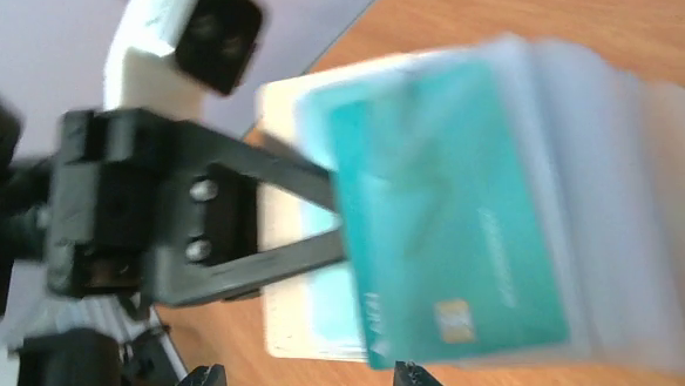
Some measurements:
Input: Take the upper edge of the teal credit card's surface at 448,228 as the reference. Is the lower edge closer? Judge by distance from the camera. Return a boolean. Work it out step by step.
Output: Normal (right, down, forward): x=-0.36, y=-0.24, z=-0.90
Result: True
